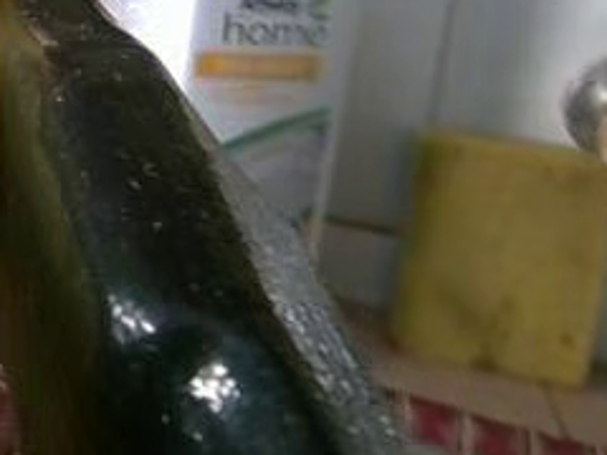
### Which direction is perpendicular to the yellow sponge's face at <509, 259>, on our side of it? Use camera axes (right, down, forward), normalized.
[0.02, 0.33, -0.94]

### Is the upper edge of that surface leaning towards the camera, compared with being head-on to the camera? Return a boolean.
true

